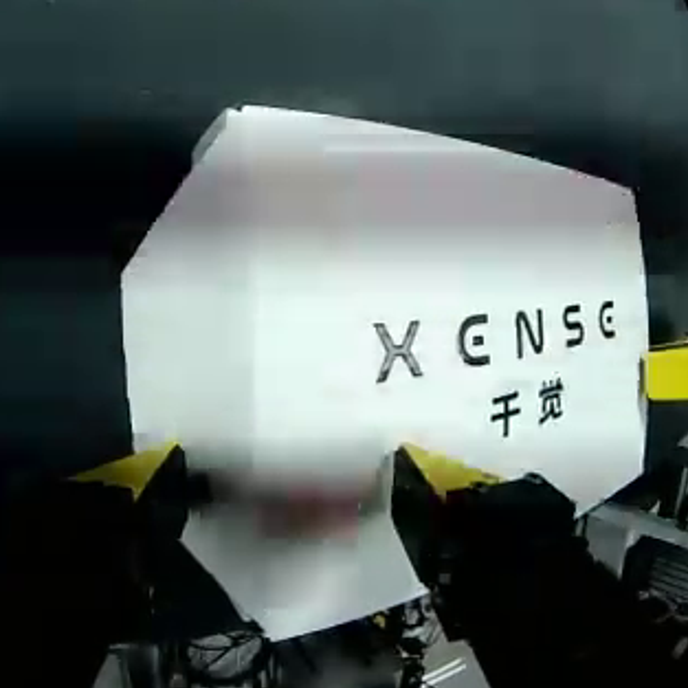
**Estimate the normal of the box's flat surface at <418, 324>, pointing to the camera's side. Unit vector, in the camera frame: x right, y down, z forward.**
[0.46, 0.05, -0.88]

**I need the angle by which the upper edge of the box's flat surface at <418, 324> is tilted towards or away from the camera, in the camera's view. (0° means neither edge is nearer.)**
Towards the camera by 1°

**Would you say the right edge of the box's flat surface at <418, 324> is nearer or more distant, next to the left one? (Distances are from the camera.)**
More distant

